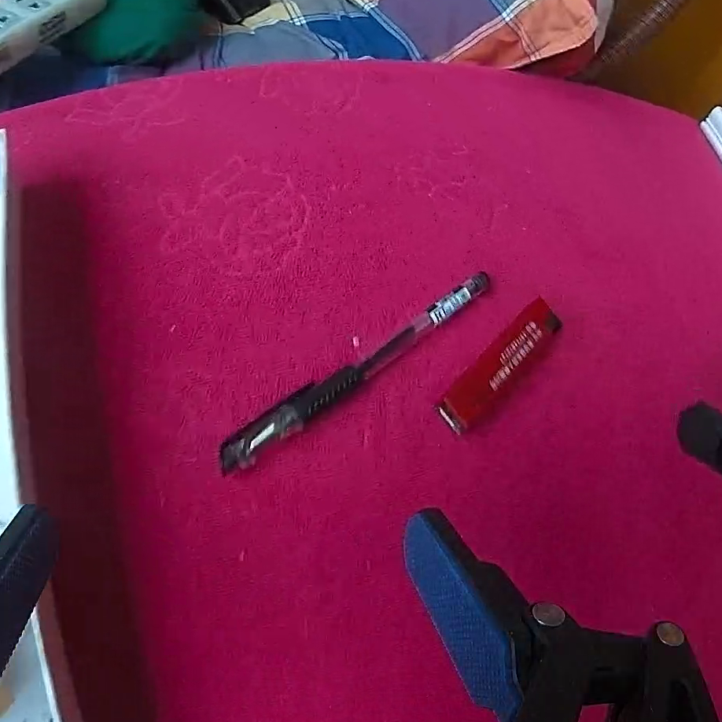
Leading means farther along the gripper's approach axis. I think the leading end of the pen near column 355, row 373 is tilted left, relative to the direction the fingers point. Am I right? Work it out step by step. Ends: right column 489, row 278; left column 216, row 464
Axis, left to right (right, down, forward): (0.76, -0.51, 0.40)
Fingers: (-0.27, -0.21, 0.94)
Result: no
